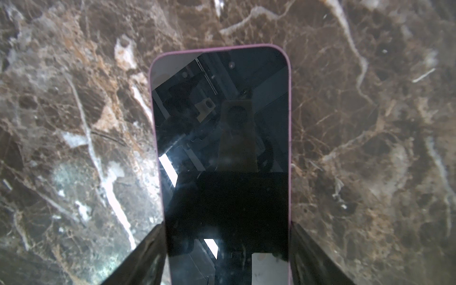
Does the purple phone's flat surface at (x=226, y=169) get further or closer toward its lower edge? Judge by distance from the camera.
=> further
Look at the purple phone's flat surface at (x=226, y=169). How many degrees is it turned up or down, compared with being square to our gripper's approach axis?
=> 21° up
